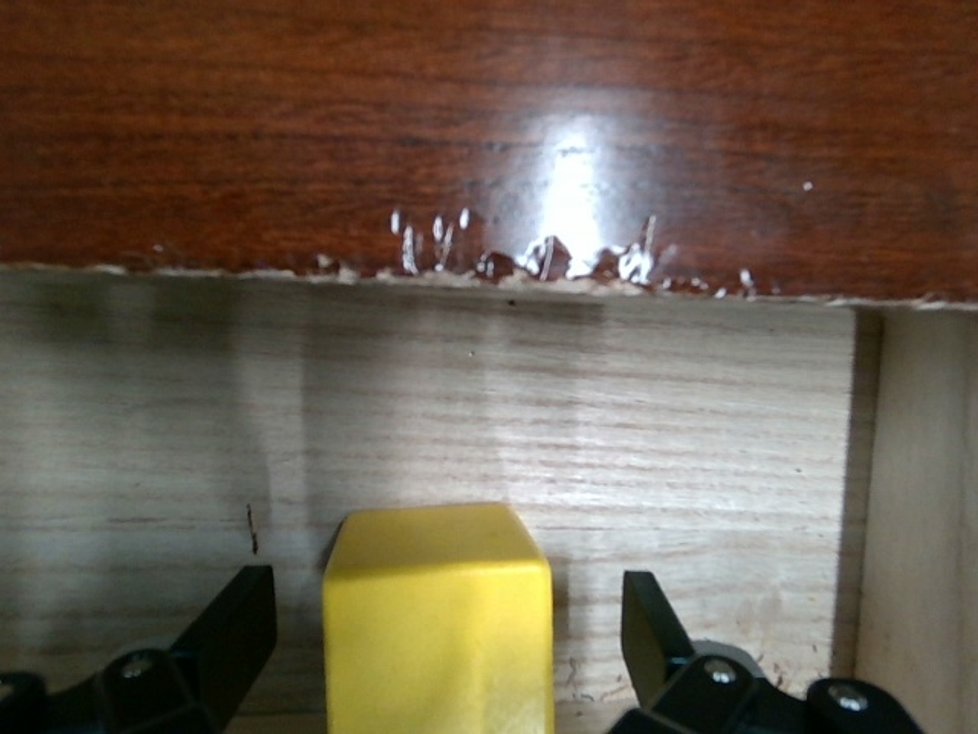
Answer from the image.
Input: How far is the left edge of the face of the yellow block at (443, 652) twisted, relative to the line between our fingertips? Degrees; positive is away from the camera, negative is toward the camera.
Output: -7
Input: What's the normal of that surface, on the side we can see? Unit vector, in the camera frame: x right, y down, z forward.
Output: (0.12, -0.02, -0.99)
